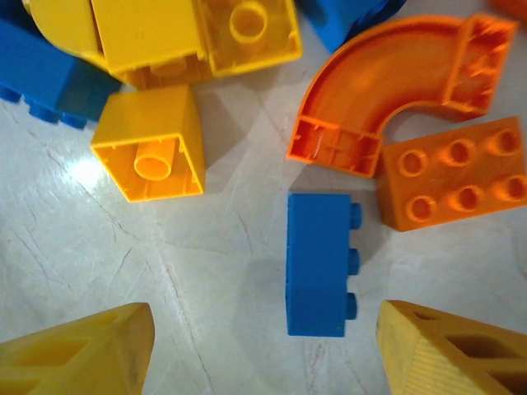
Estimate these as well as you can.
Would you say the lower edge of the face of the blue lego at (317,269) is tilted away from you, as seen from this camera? yes
